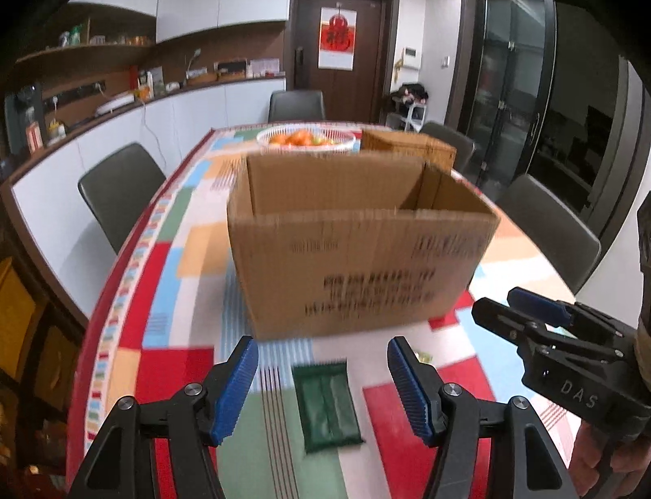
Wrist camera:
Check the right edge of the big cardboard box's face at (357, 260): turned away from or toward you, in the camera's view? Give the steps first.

Normal (right, down, forward): x=0.16, y=0.64, z=-0.75
Result: Away

